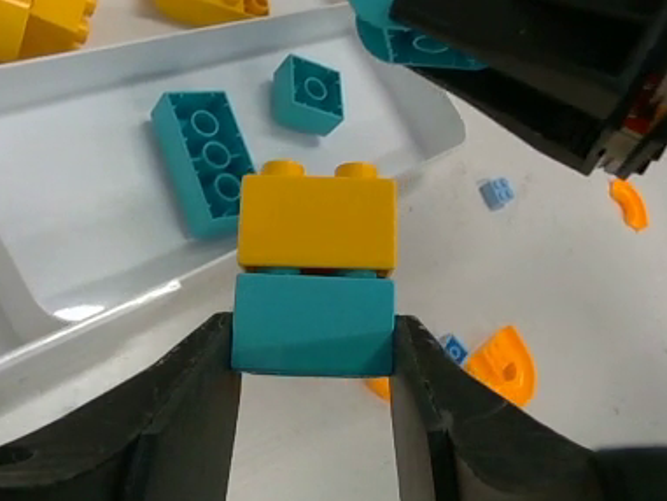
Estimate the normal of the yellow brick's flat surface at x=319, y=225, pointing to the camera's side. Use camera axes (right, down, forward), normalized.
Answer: (-0.01, -0.23, -0.97)
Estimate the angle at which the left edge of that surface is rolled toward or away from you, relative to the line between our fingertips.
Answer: toward me by 1 deg
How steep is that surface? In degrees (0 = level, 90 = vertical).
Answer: 35 deg
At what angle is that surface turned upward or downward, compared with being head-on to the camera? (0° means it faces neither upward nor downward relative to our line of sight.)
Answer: upward by 16 deg
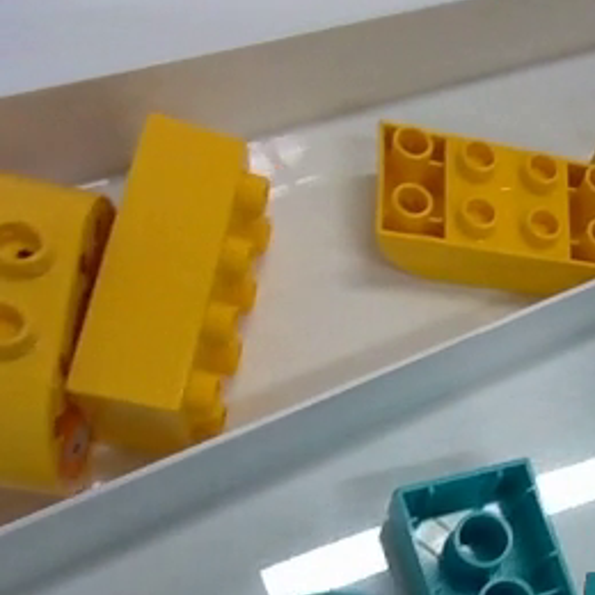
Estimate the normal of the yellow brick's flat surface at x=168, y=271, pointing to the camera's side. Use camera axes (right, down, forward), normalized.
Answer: (0.05, -0.45, -0.89)
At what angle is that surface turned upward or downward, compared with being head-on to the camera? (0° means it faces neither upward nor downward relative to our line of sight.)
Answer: upward by 28 deg
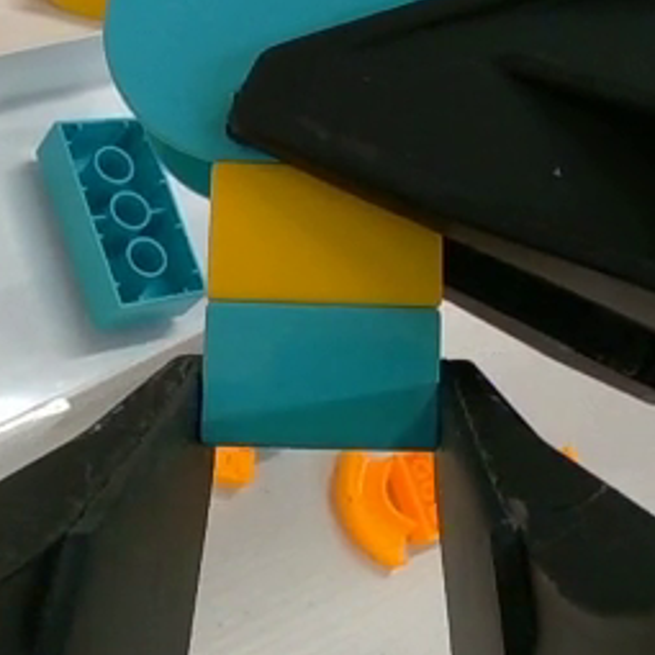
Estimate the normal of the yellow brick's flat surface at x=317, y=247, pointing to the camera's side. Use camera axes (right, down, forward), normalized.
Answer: (-0.01, -0.05, -1.00)
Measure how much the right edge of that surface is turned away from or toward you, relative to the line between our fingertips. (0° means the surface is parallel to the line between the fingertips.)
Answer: away from me by 3 deg
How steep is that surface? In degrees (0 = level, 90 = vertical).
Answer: 39 deg
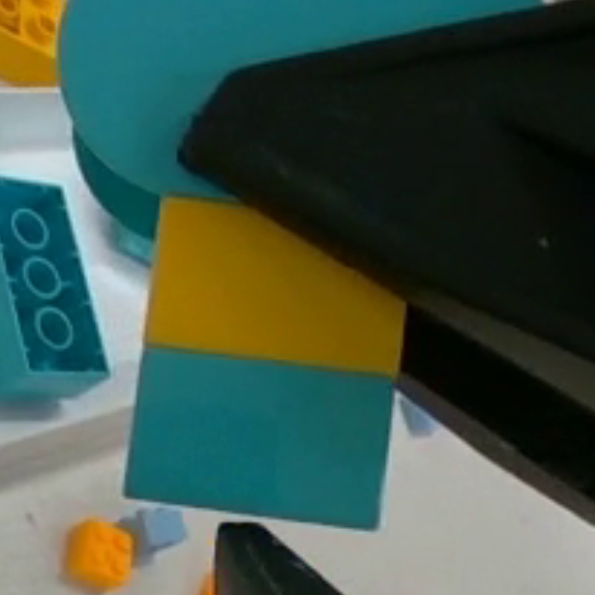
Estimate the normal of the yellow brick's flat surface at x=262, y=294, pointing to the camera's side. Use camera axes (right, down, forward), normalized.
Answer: (0.09, -0.09, -0.99)
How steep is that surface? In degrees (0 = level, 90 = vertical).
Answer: 49 deg
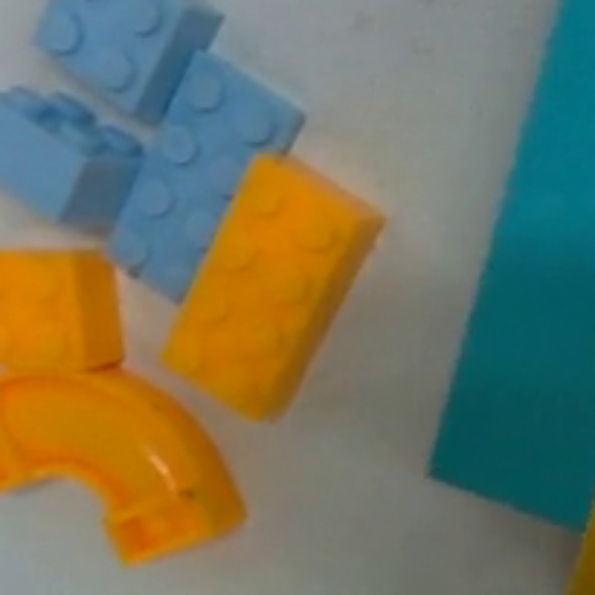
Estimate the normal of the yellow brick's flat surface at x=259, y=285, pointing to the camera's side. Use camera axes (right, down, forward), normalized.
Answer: (-0.41, 0.10, -0.91)
